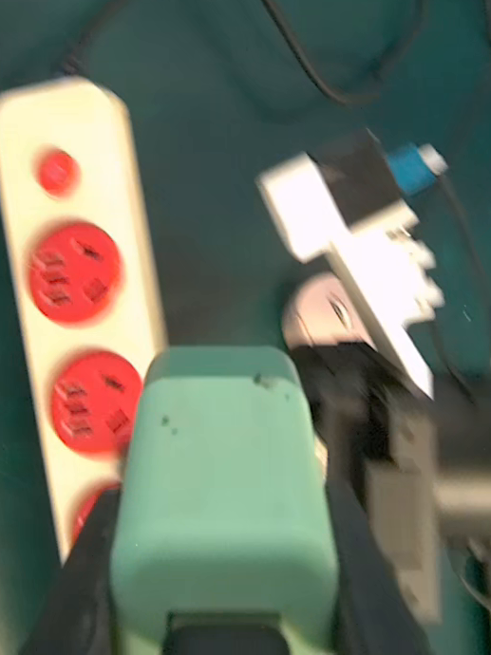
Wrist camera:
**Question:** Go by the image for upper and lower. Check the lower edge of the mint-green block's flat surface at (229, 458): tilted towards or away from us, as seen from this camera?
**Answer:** Towards.

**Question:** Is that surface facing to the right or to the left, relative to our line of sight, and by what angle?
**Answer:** 0°.

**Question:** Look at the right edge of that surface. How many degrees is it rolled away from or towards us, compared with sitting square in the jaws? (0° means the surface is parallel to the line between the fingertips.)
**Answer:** 0°.

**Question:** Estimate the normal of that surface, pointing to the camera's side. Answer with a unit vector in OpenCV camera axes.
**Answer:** (0.01, -0.82, -0.58)

